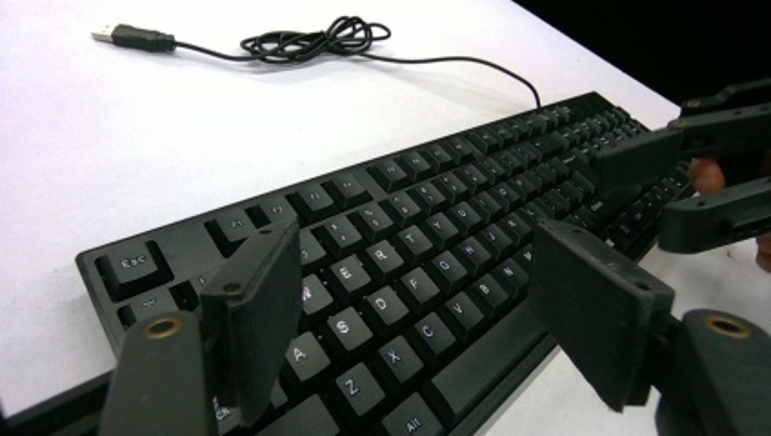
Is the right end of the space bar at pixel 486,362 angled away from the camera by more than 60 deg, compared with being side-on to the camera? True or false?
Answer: false
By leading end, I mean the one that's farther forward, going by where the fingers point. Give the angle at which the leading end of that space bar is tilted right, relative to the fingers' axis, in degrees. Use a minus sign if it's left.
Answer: 47
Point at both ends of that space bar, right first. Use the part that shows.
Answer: 535,313 and 435,411
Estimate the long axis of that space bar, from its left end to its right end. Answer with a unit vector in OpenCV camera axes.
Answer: x=0.72, y=-0.34, z=0.61
